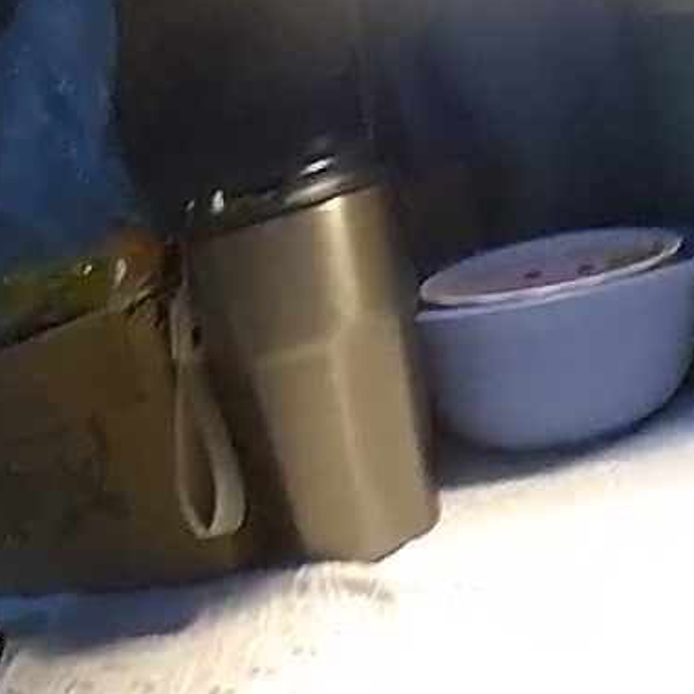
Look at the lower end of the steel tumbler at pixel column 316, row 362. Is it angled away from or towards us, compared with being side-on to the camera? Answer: away
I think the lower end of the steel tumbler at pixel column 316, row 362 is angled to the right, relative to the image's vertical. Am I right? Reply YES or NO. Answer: YES
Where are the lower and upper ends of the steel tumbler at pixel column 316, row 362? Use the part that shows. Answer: column 371, row 562 and column 273, row 161
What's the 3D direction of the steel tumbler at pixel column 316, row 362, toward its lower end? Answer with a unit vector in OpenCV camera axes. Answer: x=0.26, y=0.93, z=0.25
